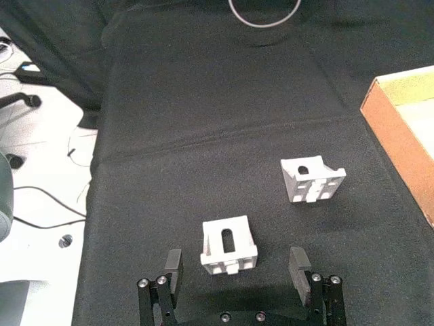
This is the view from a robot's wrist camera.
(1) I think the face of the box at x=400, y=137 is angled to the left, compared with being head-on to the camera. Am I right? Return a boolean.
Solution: True
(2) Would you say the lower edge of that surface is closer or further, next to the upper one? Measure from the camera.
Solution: Further
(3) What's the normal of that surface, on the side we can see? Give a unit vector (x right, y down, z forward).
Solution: [-0.98, 0.20, 0.01]
